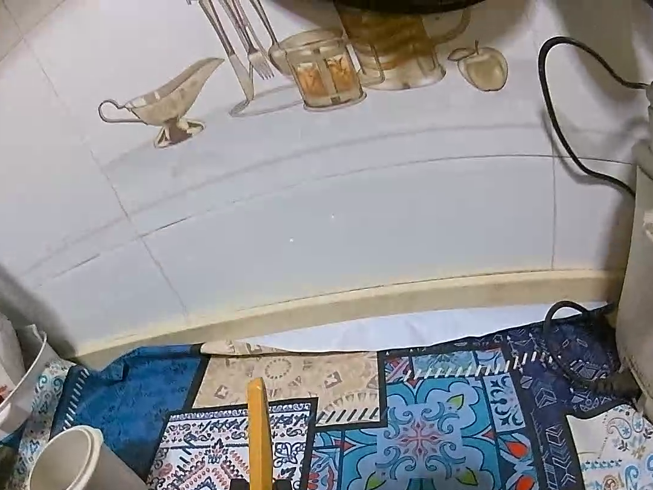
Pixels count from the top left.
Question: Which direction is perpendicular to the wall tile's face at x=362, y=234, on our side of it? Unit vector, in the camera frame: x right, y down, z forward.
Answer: (-0.05, 0.44, -0.90)

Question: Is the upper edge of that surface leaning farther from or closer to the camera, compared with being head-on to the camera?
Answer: closer to the camera

